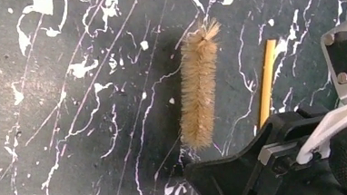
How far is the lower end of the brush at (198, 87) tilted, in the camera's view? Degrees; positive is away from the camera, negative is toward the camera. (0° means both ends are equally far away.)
8
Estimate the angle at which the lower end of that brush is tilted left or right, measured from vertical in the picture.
Left by 2°.
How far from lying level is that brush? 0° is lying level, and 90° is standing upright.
5°.
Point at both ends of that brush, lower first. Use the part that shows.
(196, 150) and (201, 20)
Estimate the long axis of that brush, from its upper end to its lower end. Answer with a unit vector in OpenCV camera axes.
x=0.00, y=0.99, z=0.16
